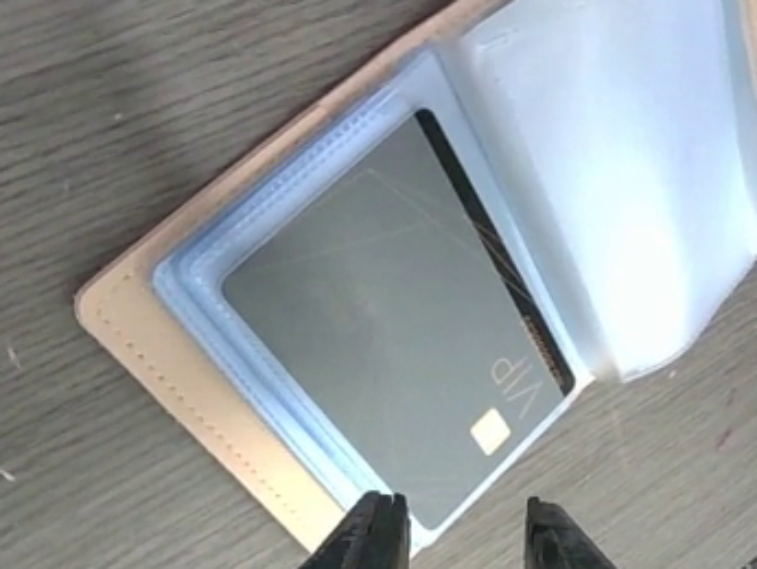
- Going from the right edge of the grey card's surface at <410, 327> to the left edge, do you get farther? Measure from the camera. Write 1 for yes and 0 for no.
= 0
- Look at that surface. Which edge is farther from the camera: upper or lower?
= The lower edge
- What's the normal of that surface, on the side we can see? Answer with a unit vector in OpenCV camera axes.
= (0.47, 0.29, -0.83)
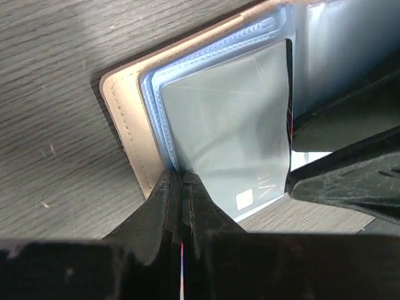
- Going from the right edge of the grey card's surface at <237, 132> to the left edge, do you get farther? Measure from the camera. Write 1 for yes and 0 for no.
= 0
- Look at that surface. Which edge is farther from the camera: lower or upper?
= The lower edge
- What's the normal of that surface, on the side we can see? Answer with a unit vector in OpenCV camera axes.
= (0.43, 0.48, -0.76)
